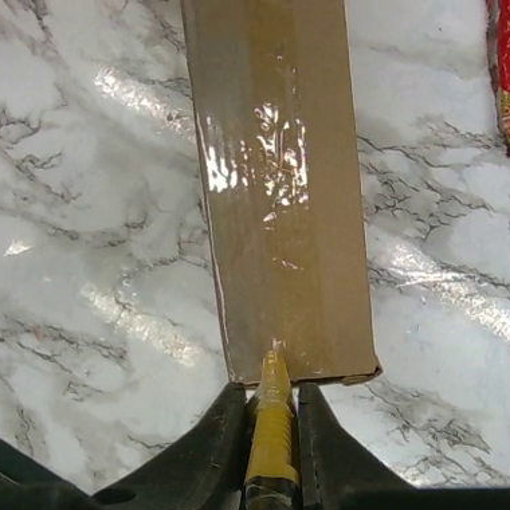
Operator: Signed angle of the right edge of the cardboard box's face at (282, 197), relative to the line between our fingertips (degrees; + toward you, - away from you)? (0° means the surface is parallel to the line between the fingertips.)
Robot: 1
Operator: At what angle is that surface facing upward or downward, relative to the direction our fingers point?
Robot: Upward by 42 degrees.
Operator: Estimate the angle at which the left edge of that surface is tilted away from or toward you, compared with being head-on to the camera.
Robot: Away from me by 2 degrees.
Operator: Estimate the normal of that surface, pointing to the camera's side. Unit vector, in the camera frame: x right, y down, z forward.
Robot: [-0.09, 0.01, -1.00]
